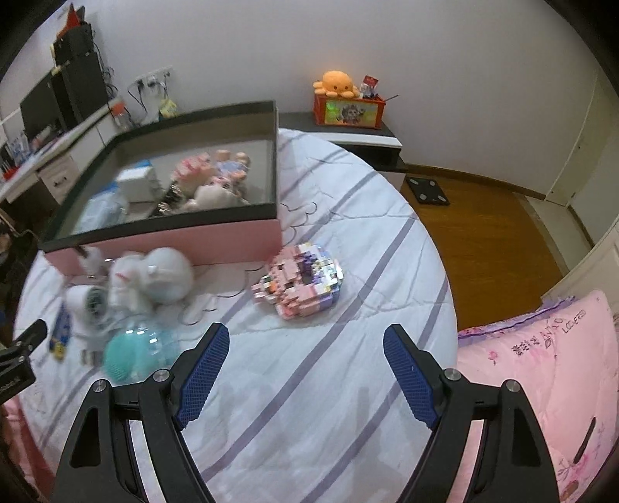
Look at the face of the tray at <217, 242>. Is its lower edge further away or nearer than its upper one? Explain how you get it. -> Normal (right, down, forward): x=0.13, y=0.77, z=-0.63
Result: further away
